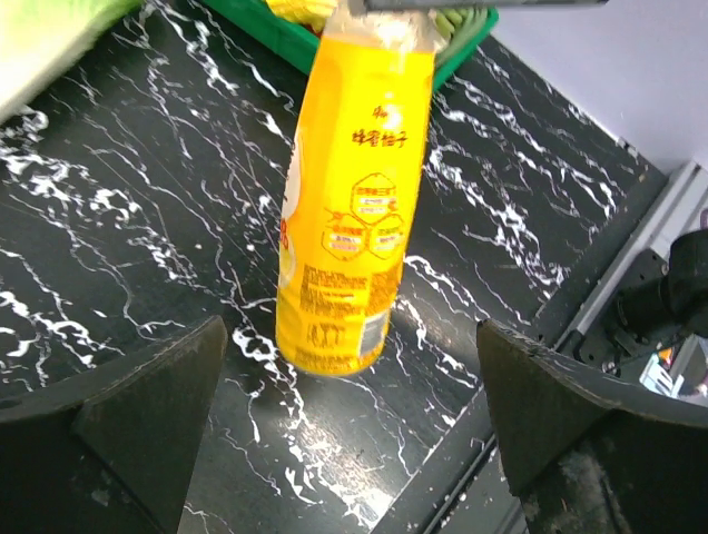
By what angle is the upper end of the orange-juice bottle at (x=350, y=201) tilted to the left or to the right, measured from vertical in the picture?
To the right by 10 deg
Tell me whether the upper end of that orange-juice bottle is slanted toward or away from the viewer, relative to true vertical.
Away from the viewer
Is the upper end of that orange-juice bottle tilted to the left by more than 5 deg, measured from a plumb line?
Yep
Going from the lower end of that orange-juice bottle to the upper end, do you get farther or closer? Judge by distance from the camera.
Closer
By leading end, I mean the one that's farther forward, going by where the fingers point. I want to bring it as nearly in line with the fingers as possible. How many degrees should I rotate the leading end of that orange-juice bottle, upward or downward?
Turn it downward by 70 deg
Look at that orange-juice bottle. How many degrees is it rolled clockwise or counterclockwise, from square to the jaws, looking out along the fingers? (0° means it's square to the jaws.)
Clockwise by 10 deg
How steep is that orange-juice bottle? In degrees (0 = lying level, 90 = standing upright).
53 deg
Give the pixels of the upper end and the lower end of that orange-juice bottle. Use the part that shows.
(x=385, y=5) and (x=320, y=374)
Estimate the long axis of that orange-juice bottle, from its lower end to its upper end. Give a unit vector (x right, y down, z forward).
[0.17, -0.86, -0.47]
